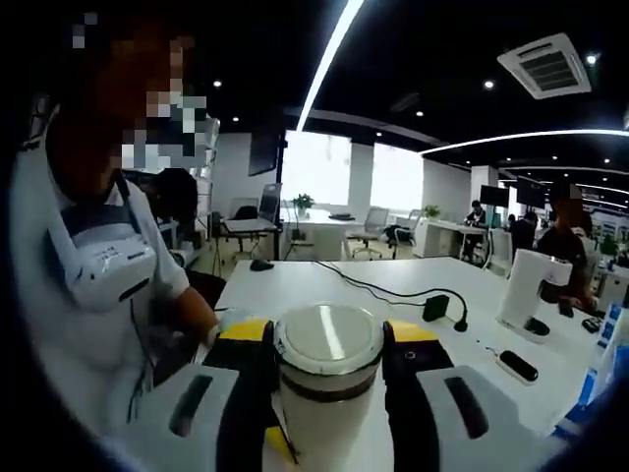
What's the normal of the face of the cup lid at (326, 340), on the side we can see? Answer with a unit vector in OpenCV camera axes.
x=0.02, y=-0.92, z=-0.39
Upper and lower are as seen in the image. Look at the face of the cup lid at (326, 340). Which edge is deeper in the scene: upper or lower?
upper
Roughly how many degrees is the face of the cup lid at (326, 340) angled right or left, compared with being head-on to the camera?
right by 3 degrees
